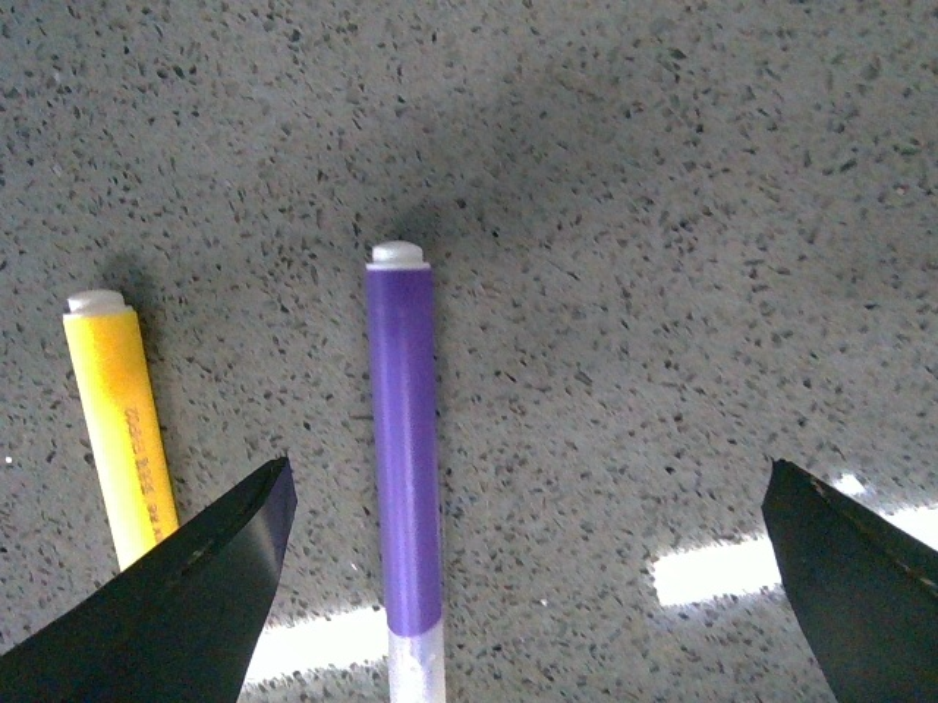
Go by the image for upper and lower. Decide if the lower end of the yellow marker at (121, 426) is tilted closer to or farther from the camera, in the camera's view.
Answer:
Farther.
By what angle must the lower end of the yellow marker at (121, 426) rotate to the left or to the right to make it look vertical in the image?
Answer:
Turn it left by 13 degrees.
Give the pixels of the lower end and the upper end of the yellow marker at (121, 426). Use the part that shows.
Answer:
(151, 560) and (91, 290)
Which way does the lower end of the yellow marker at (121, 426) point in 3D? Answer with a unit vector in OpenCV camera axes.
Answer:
(0.11, 0.98, 0.16)
